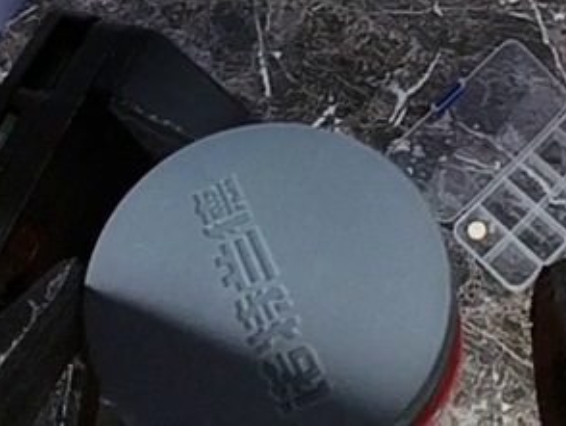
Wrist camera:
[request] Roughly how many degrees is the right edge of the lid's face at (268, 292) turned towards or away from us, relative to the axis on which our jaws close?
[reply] 16 degrees towards us
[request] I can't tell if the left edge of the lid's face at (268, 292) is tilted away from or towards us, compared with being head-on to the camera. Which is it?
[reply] away from us
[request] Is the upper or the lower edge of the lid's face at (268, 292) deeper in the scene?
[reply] the upper edge
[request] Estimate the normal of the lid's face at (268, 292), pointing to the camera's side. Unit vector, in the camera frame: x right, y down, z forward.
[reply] x=-0.33, y=-0.36, z=-0.87
